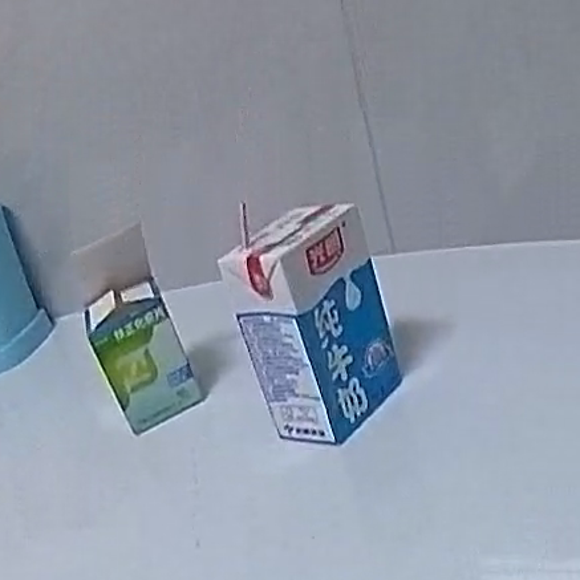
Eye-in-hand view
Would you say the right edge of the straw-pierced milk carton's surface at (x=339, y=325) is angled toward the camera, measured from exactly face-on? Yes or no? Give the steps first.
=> Normal (right, down, forward): x=0.74, y=0.01, z=-0.67
Result: no
